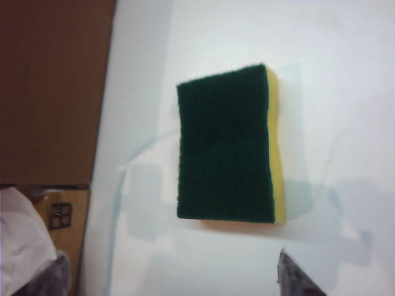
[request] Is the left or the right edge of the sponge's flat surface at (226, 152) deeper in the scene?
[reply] the left edge
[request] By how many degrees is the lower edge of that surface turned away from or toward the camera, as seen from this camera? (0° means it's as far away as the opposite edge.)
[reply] toward the camera by 7°
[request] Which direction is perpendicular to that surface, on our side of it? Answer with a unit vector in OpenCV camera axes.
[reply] x=-0.51, y=-0.13, z=-0.85
